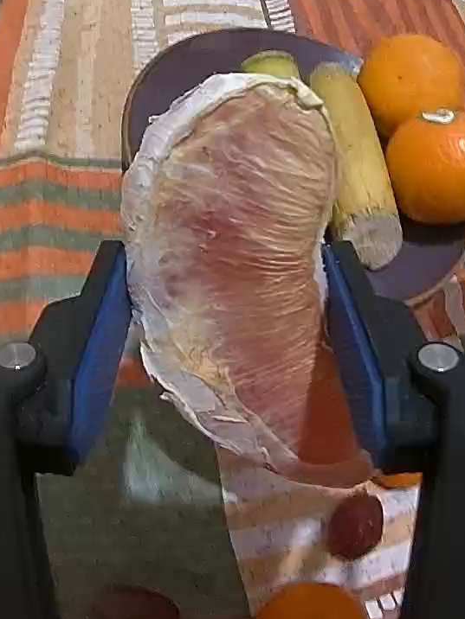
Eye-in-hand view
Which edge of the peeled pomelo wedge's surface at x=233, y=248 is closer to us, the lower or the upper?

The upper edge

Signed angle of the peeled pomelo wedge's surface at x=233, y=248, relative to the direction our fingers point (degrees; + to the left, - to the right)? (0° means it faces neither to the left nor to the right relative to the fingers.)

6

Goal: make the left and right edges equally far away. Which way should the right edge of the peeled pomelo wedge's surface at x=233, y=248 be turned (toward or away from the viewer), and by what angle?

Turn it away from the viewer by 5 deg

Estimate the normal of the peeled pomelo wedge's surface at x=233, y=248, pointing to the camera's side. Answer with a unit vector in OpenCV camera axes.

(-0.08, 0.47, -0.88)

